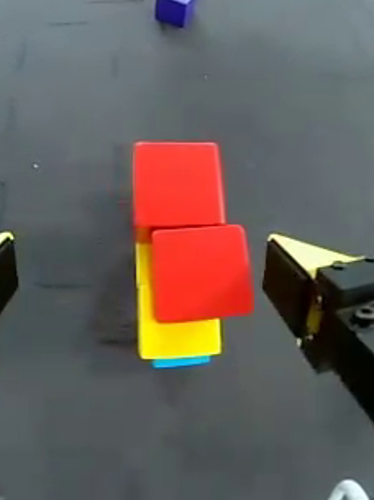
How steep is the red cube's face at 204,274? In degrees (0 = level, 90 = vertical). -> 0°.
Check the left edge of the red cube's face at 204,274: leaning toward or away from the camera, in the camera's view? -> Toward the camera.
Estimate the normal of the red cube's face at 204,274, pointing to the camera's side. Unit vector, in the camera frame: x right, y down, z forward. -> [0.17, -0.18, -0.97]
